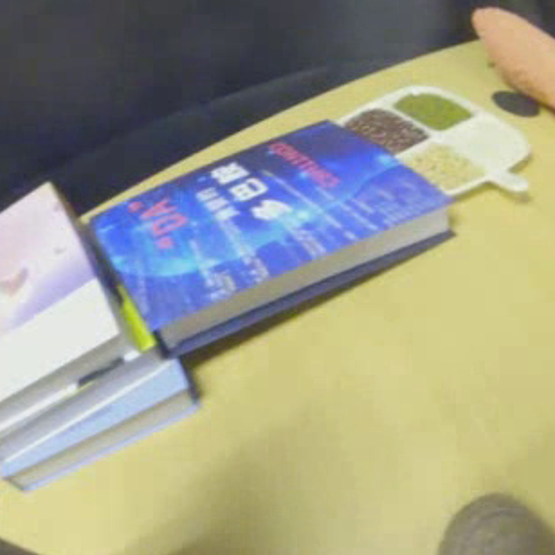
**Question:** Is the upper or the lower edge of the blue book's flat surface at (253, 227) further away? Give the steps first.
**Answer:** Normal (right, down, forward): x=-0.18, y=-0.70, z=-0.69
Result: upper

